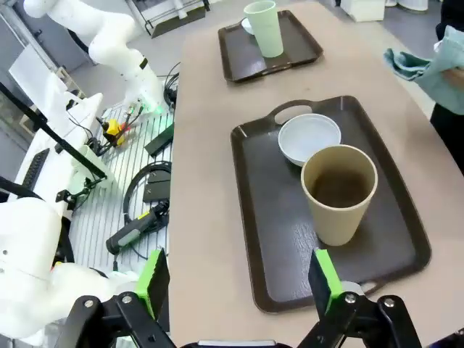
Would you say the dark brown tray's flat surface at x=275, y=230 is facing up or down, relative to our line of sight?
up

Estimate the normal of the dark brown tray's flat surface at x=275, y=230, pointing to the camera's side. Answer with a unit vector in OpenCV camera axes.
(-0.31, -0.54, -0.78)

